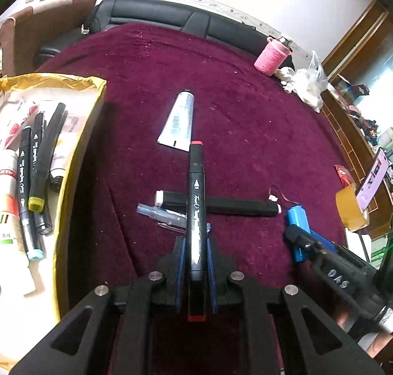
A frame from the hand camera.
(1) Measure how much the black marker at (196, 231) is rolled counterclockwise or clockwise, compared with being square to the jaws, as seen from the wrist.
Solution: 1° counterclockwise.
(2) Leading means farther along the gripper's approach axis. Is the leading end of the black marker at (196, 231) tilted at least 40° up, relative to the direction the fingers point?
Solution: Yes.
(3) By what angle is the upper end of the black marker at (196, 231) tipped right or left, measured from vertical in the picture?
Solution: 1° left.
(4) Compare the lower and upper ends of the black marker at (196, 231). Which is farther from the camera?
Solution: Upper.
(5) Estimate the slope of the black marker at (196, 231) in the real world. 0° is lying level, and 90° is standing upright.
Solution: 2°.
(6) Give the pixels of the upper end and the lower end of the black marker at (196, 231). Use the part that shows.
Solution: (195, 141) and (197, 321)
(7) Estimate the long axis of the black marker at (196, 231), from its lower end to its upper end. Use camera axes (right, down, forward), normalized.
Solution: x=-0.01, y=-0.90, z=0.44
